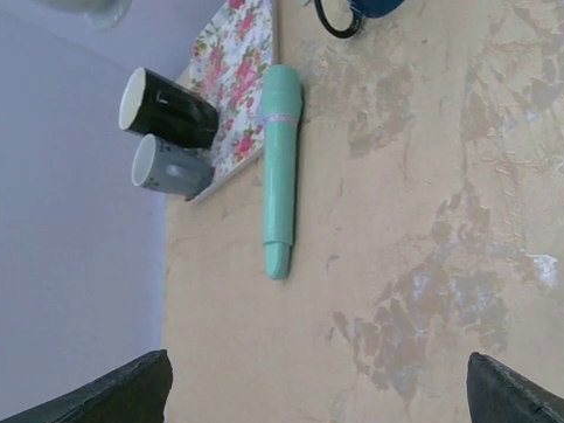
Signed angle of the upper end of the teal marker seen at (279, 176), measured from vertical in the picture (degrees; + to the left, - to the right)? -2
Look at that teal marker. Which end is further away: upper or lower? Upper
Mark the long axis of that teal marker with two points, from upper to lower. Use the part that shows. (283, 64) and (276, 279)
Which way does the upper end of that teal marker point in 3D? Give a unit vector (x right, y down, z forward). (0.04, -0.95, 0.30)
